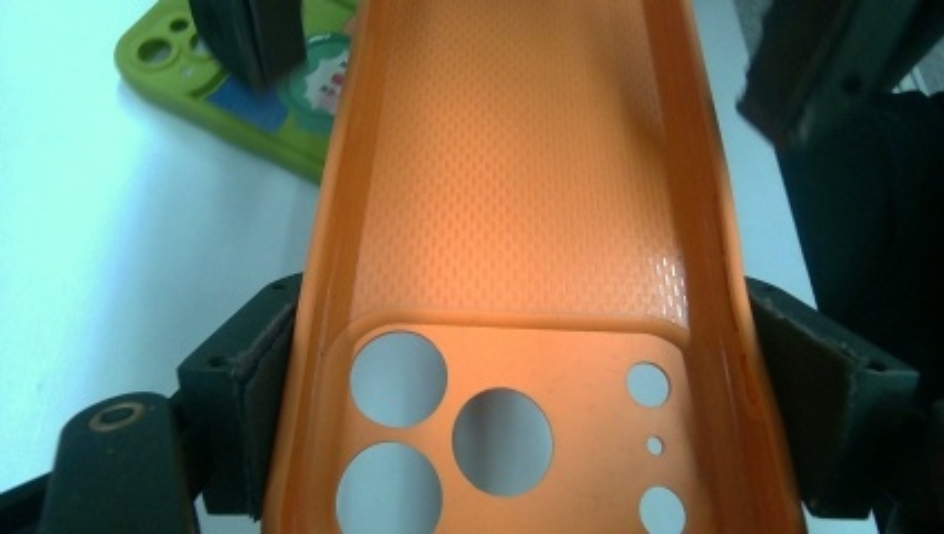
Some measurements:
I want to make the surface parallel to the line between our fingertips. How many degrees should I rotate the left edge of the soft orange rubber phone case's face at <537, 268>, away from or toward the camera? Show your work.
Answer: Normal (right, down, forward): [0.05, -0.43, -0.90]
Line between the fingertips: [1.00, 0.00, 0.00]
Result: turn it 3 degrees away from the camera
